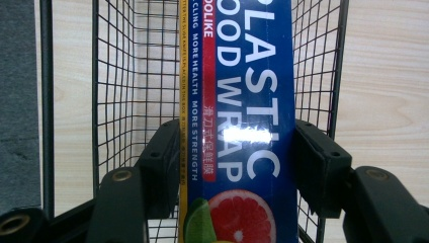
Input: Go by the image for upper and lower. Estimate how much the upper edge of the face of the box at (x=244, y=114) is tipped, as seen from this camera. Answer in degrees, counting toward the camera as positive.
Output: -7
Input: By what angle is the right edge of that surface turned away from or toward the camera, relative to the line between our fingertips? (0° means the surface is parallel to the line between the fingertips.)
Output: 9 degrees away
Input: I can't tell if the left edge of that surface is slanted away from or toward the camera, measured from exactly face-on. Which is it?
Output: toward
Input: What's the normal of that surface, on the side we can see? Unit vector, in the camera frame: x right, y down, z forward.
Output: (0.16, -0.09, -0.98)
